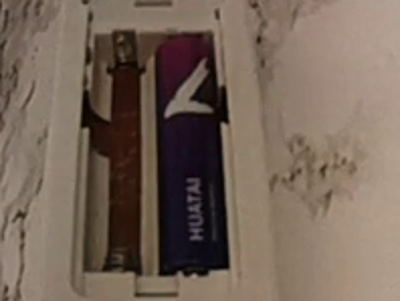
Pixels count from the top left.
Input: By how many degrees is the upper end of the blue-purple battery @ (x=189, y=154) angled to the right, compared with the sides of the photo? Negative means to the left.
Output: -2
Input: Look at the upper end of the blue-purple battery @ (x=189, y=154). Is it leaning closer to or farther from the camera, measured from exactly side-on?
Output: Farther
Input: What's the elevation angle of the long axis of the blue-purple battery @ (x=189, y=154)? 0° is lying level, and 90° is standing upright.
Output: 2°
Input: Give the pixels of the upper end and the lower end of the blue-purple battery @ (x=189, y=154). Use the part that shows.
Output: (x=184, y=35) and (x=193, y=273)
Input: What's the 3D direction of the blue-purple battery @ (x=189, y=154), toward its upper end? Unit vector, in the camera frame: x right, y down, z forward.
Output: x=-0.04, y=-0.87, z=0.50
